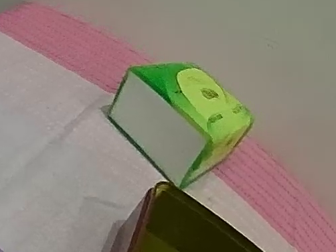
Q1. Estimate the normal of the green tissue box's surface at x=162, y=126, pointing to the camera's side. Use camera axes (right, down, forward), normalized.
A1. x=-0.45, y=0.16, z=-0.88

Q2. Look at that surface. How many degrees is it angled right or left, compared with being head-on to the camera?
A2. 28 degrees left.

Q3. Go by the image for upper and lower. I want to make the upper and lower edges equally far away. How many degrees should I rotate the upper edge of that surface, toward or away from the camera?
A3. Turn it 11 degrees away from the camera.

